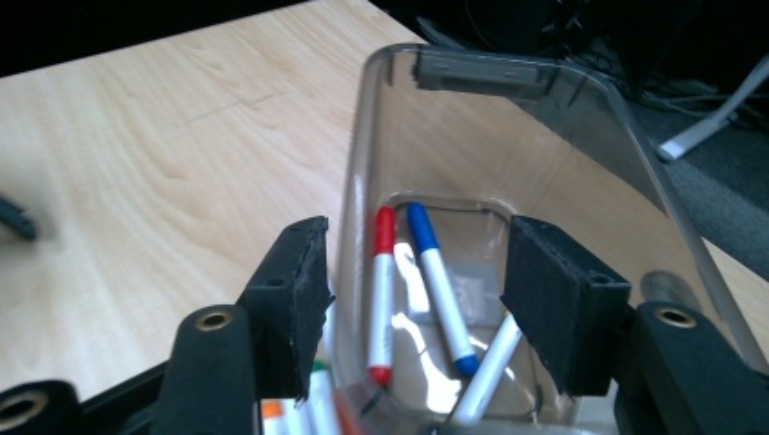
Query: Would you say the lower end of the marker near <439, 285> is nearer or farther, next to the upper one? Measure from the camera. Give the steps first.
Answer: Ends: lower <470, 375>; upper <412, 203>
Axis, upper to lower (right, down, forward): (0.21, 0.77, -0.60)
Result: nearer
